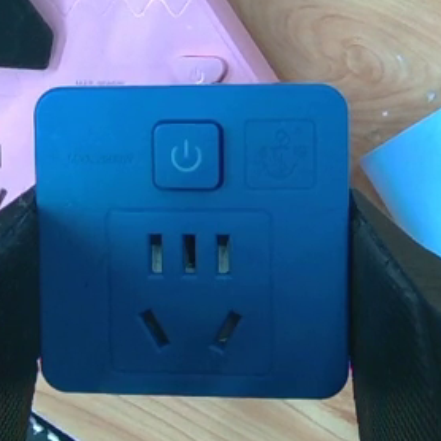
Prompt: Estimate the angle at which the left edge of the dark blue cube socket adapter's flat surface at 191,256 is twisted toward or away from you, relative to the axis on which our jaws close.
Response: 3° away from me

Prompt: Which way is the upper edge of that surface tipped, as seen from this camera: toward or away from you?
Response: toward me

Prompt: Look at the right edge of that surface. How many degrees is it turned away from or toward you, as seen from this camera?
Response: 7° toward me

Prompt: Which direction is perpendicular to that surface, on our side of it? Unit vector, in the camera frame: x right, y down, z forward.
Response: x=-0.07, y=0.11, z=-0.99

